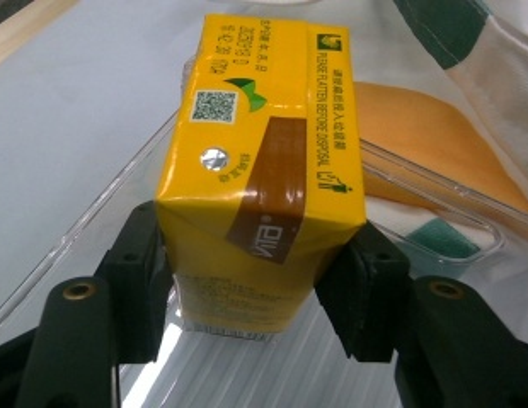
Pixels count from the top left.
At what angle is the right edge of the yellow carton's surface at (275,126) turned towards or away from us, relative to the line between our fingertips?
Away by 1 degree.
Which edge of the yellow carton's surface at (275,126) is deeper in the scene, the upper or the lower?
Upper.
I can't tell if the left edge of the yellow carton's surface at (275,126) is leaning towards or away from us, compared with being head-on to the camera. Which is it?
Towards.
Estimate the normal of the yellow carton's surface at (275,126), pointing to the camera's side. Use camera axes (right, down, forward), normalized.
[0.15, -0.48, -0.87]
